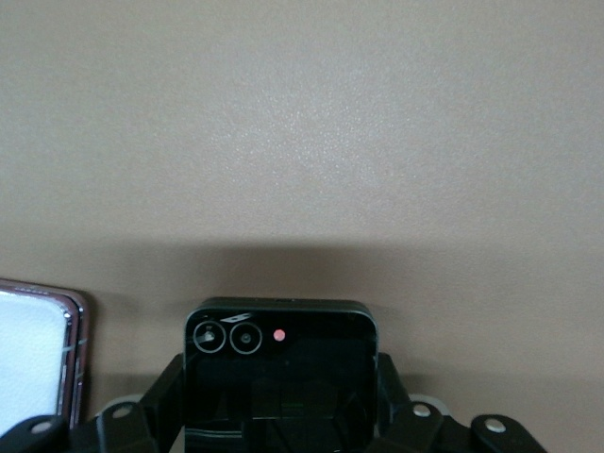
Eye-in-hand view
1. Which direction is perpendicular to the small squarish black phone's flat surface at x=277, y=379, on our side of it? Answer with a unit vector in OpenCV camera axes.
x=0.01, y=0.00, z=-1.00
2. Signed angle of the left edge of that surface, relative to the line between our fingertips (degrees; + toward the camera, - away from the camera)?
1
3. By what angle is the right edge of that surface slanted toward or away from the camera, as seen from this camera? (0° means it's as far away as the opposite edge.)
3 deg toward
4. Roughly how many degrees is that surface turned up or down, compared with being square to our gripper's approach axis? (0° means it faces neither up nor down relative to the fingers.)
5 deg up
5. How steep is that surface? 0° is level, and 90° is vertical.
4 deg
